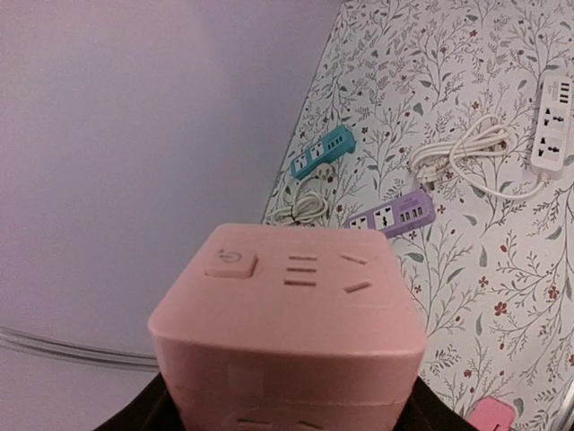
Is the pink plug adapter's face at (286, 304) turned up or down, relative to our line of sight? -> Up
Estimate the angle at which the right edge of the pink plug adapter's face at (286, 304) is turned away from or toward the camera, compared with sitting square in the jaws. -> 0°
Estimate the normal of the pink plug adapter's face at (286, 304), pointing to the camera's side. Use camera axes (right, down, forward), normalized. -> (0.01, -0.93, -0.37)
